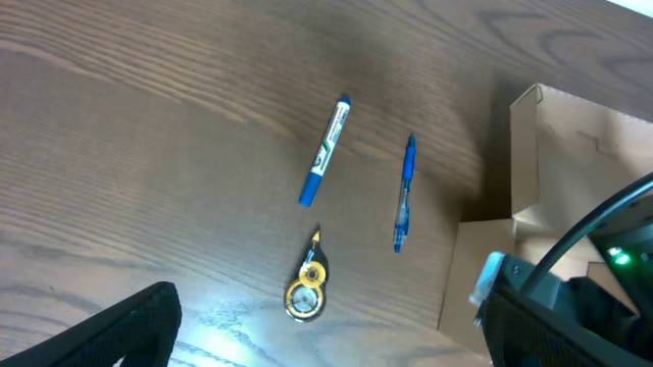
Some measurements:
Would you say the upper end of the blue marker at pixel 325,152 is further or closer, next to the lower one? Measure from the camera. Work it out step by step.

Ends: upper 347,97; lower 303,205
Axis, lower to upper (right, down, forward): [0.36, -0.92, 0.16]
Result: Further.

